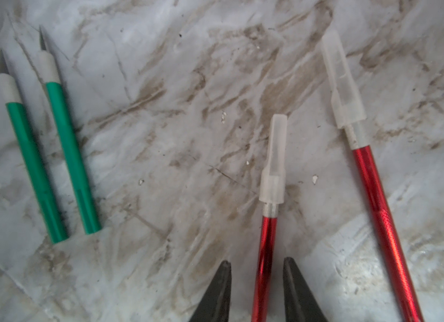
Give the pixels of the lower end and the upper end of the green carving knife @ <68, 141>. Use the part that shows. <94, 232> and <35, 26>
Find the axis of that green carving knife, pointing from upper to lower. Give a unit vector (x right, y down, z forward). [0.31, 0.94, -0.14]
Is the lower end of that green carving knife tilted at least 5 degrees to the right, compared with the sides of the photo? yes
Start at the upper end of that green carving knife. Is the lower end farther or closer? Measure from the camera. closer
